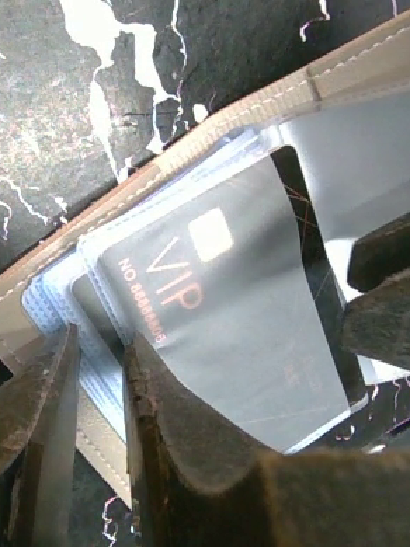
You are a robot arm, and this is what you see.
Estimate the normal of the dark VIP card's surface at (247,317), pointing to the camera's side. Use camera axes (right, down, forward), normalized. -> [0.46, 0.32, -0.83]
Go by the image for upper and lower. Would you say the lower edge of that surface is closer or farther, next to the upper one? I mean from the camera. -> farther
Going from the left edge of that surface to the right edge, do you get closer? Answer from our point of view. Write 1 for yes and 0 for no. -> 0
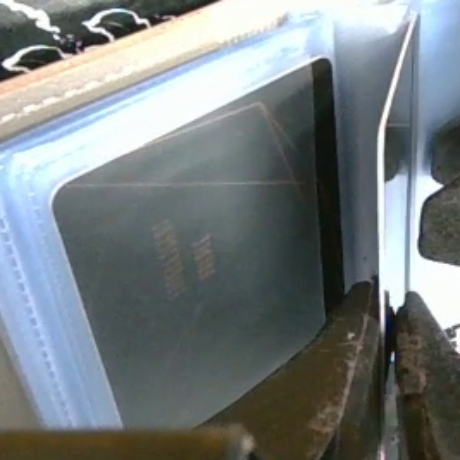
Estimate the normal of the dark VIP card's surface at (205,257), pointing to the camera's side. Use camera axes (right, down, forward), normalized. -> [0.49, 0.44, -0.76]
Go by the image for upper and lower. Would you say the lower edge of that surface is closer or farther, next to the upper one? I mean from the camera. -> farther
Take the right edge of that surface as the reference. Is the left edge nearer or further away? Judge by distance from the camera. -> nearer
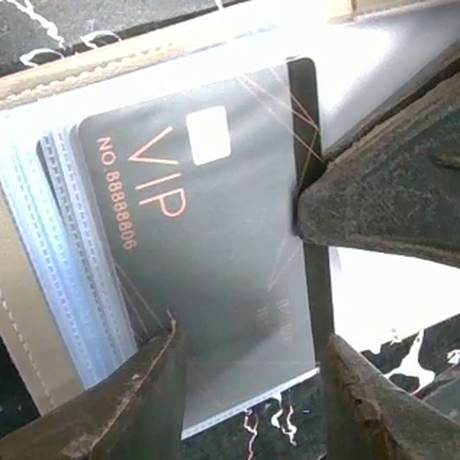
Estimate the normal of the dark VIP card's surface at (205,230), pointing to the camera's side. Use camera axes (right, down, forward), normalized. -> [0.39, 0.34, -0.86]
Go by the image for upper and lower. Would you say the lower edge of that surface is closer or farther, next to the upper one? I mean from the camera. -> farther
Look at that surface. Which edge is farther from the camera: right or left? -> right
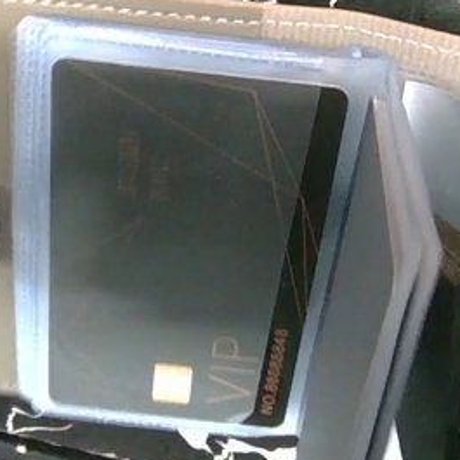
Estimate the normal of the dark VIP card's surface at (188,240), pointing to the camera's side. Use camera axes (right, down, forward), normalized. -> [-0.08, 0.53, -0.84]
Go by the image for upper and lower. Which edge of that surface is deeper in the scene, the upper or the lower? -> lower
